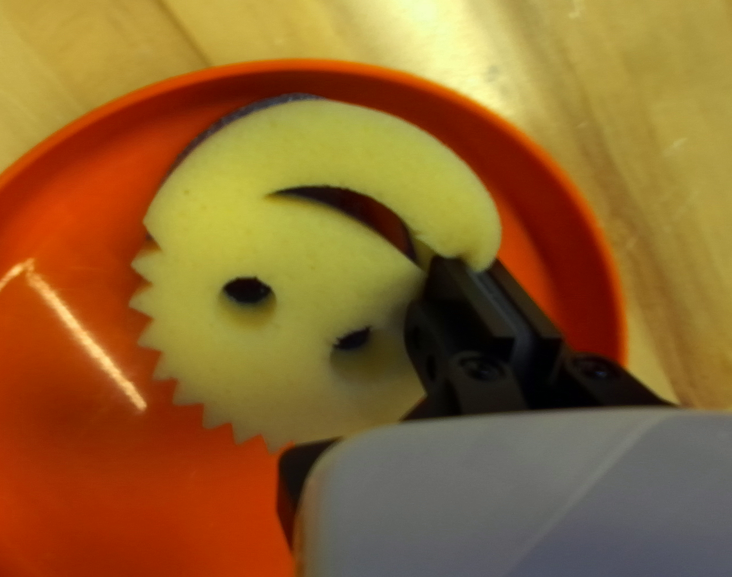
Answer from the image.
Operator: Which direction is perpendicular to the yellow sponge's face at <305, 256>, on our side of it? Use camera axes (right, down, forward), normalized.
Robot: x=0.11, y=0.44, z=-0.89
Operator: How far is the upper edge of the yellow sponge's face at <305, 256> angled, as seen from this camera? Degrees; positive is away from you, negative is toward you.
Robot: -23
